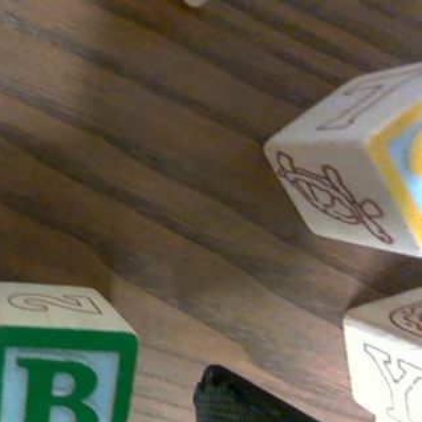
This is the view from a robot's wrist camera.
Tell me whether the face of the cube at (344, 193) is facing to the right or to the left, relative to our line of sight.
left

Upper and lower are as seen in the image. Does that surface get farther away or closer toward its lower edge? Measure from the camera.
farther away

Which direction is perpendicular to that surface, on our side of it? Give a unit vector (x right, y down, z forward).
x=-0.73, y=0.59, z=-0.35

